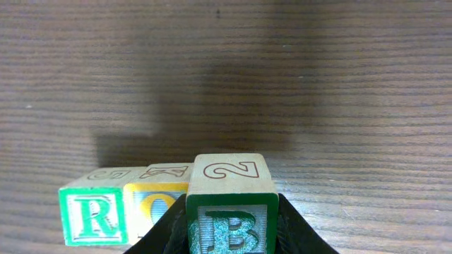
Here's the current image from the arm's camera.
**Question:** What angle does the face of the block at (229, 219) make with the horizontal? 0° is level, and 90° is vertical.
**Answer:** 8 degrees.

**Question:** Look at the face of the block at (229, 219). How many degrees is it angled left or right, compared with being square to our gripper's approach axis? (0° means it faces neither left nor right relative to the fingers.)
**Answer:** Right by 1 degree.

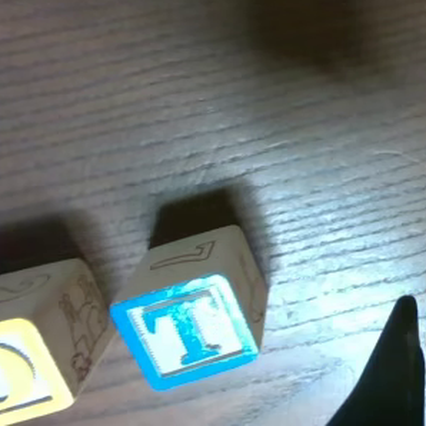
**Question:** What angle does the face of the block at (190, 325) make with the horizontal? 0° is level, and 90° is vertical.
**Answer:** 2 degrees.

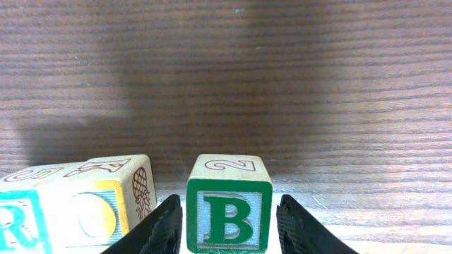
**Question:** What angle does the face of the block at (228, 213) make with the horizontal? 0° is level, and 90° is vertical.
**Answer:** 3 degrees.

